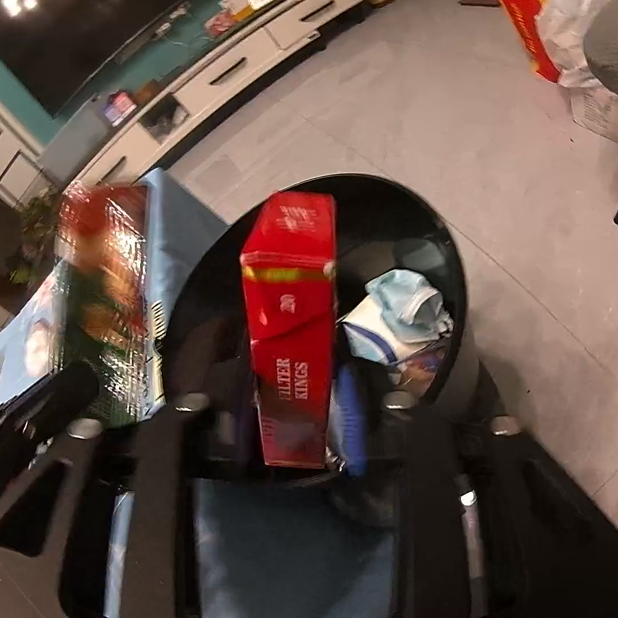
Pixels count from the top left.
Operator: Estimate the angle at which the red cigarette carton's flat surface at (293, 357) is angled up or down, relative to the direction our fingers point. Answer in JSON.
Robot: {"direction": "down", "degrees": 9}
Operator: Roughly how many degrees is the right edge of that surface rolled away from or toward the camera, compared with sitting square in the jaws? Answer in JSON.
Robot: {"direction": "away", "degrees": 2}
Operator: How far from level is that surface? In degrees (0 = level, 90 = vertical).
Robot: 70°
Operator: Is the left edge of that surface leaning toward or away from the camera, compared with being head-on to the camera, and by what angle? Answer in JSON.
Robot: {"direction": "toward", "degrees": 2}
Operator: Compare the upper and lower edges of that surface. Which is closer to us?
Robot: upper
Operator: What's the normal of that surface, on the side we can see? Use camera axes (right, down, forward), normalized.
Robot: [0.07, 0.55, -0.83]
